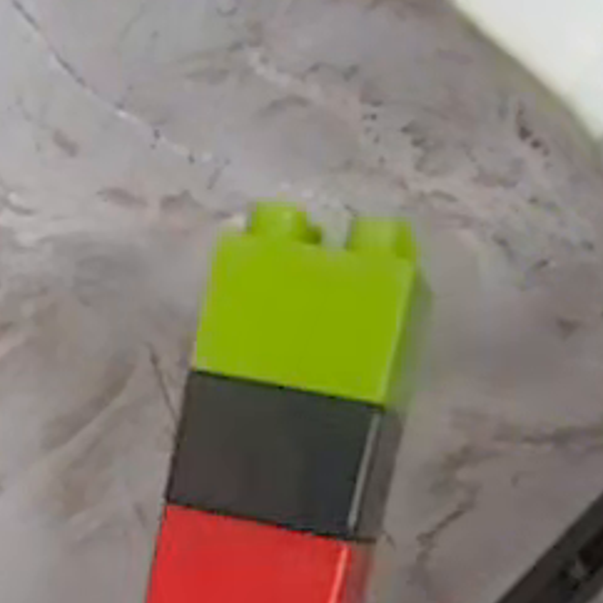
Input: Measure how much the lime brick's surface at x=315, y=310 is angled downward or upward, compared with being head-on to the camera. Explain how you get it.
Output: Normal (right, down, forward): (-0.04, -0.39, -0.92)
Result: 23 degrees up
